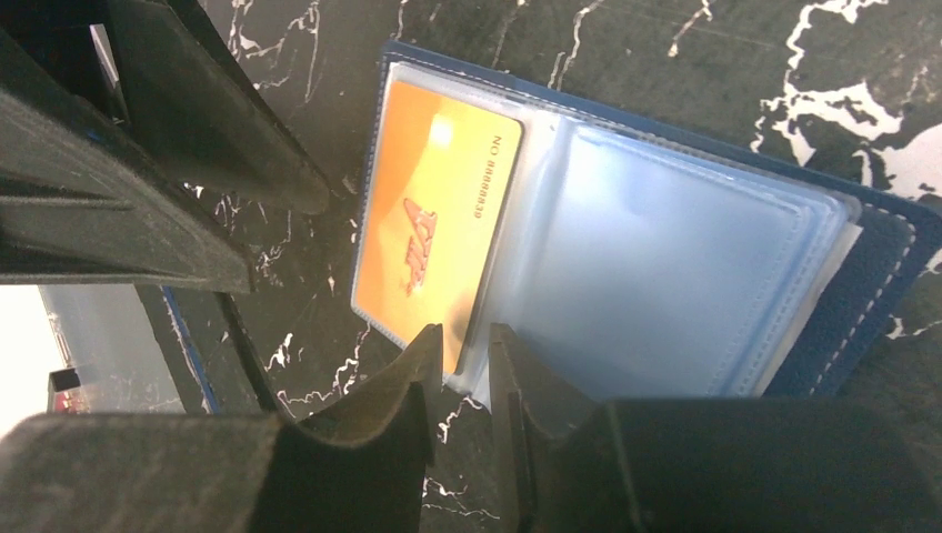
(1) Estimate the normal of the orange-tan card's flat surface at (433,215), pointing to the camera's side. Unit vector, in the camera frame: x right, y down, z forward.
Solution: (-0.64, 0.15, -0.76)
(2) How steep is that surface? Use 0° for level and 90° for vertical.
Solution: 1 deg
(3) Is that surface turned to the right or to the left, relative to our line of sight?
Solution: Left
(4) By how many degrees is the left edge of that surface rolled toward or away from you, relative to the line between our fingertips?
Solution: 40 deg away
